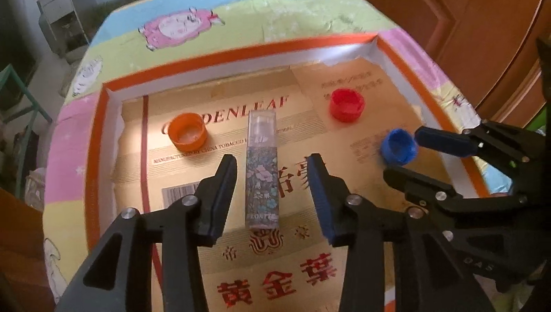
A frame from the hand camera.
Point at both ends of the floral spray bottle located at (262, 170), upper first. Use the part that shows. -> (262, 110) and (262, 230)
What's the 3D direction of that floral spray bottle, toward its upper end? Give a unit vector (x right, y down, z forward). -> x=-0.03, y=-0.92, z=0.38
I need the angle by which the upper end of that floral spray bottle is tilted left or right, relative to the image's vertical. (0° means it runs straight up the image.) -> 0 degrees
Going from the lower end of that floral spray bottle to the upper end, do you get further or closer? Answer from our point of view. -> further
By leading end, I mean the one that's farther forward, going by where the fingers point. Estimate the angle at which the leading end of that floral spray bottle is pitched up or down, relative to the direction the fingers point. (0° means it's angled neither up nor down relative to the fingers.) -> up by 38 degrees
